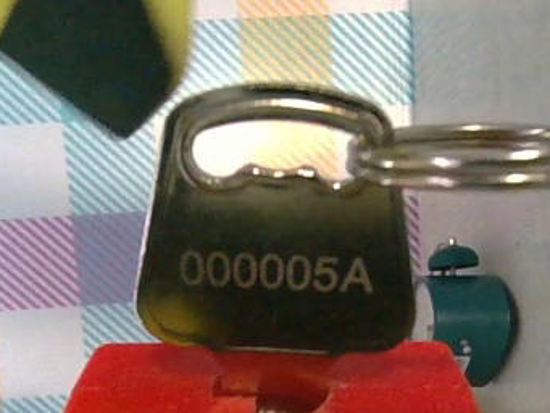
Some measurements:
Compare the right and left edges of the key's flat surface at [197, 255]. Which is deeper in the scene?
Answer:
Left
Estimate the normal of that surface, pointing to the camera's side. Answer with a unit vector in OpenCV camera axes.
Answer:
(-0.24, -0.14, -0.96)
